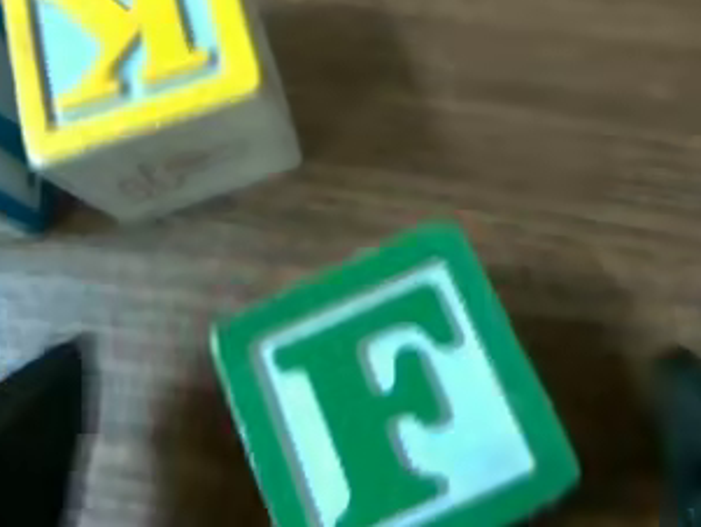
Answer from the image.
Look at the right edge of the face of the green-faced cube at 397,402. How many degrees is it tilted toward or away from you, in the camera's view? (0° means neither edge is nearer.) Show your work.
Normal (right, down, forward): (-0.10, -0.17, -0.98)
Result: toward by 2°
